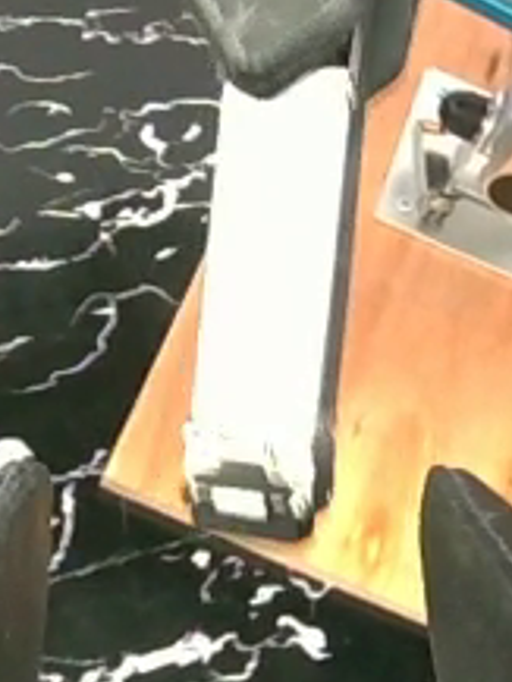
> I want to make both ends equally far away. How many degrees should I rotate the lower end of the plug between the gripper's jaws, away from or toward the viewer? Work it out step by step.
Ends: lower column 243, row 533; upper column 302, row 62
Axis, upper to lower (right, down, forward): [-0.12, 0.99, 0.01]
Result: turn it 2 degrees away from the viewer
